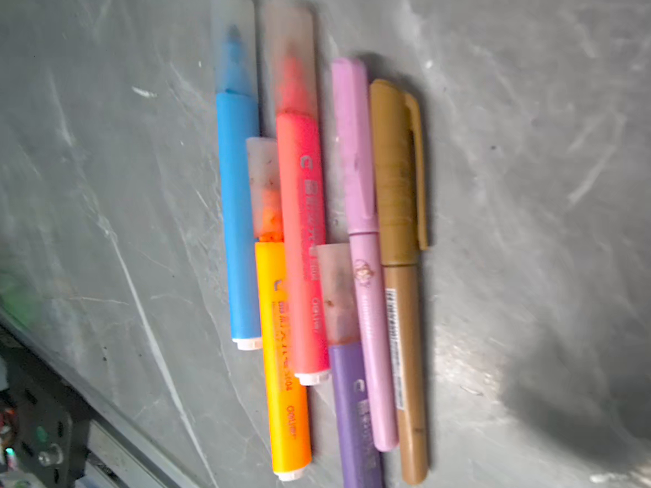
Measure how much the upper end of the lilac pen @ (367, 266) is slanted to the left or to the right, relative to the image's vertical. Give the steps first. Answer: Ends: upper (346, 58); lower (387, 451)
Result: Left by 6 degrees
